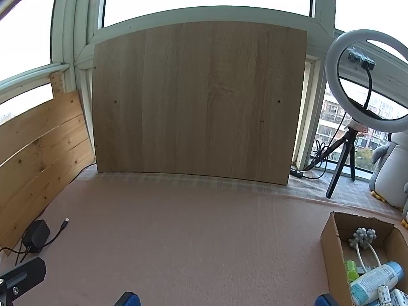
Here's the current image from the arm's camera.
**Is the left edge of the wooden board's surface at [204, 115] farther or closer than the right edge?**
farther

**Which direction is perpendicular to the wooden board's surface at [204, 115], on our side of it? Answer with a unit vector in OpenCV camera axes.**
x=-0.21, y=0.21, z=-0.96

